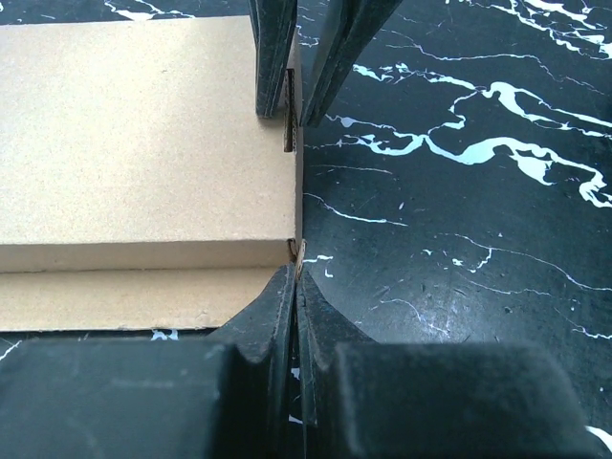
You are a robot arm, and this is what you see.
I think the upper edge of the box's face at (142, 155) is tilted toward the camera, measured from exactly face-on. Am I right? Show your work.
Normal (right, down, forward): [0.01, -0.44, -0.90]
Result: no

